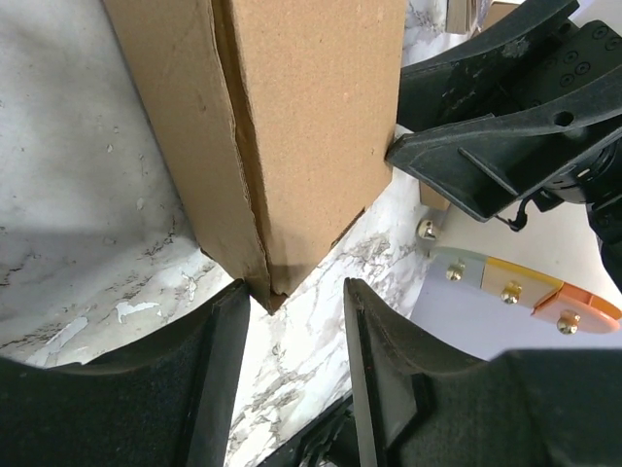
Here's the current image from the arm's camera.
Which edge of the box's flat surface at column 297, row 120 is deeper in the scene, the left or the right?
the right edge
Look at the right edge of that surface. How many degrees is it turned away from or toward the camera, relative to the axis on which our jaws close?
55° away from the camera
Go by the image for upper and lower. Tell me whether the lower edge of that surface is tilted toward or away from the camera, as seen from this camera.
away from the camera
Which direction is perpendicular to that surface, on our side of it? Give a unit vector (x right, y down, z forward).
[0.82, 0.35, -0.45]
